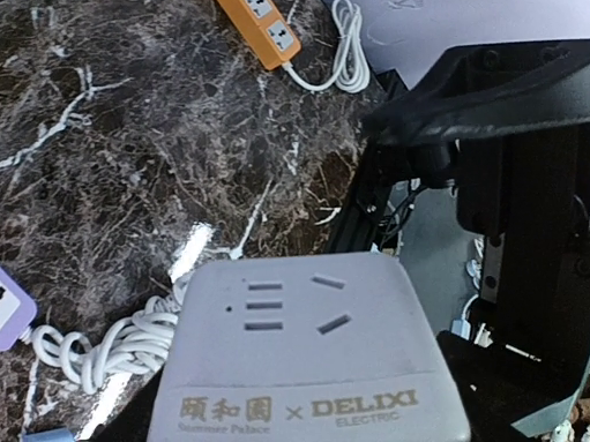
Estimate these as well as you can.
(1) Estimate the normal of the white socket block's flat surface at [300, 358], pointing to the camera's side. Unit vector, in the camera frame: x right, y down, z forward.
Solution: [-0.02, -0.85, -0.52]
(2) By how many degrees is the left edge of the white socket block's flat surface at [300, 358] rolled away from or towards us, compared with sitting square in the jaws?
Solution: 1° towards us
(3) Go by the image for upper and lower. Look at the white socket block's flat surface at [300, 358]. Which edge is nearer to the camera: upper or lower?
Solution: The lower edge
